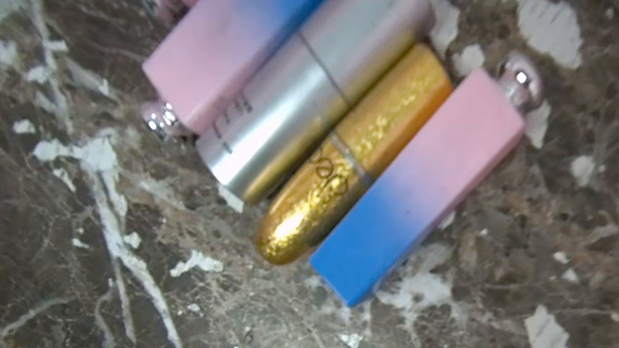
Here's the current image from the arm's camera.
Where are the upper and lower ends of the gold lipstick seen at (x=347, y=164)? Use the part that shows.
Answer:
(x=436, y=56) and (x=267, y=260)
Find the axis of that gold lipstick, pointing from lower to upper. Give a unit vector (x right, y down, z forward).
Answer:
[0.68, -0.73, -0.10]
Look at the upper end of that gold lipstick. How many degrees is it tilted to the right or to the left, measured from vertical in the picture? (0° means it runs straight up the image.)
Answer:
40° right.
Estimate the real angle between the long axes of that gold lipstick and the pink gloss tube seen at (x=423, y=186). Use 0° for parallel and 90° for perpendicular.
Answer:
1°.
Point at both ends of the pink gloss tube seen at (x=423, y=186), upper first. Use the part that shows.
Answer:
(x=533, y=64) and (x=332, y=288)
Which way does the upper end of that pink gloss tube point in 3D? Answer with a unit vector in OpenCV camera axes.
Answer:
[0.67, -0.73, -0.12]
